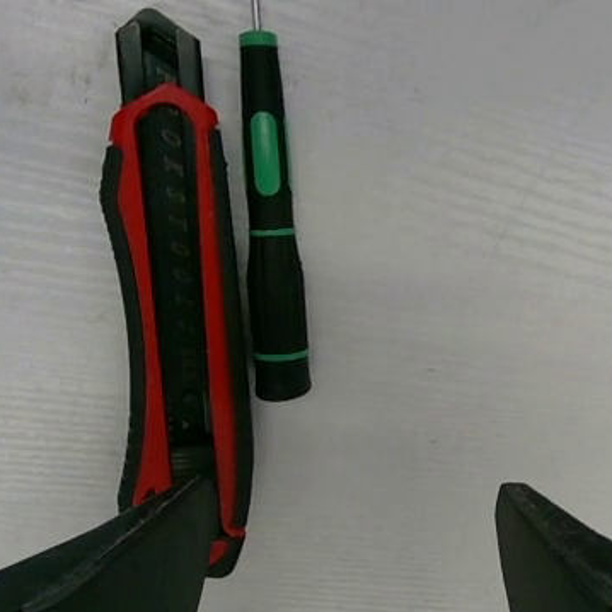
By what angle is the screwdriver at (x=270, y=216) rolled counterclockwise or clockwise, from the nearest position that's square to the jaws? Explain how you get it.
Ends: upper (x=258, y=0); lower (x=282, y=401)
Axis, lower to upper (right, down, forward): [-0.04, -0.99, -0.13]
Fingers: [0.08, -0.66, 0.75]
Result: CCW by 1 degree
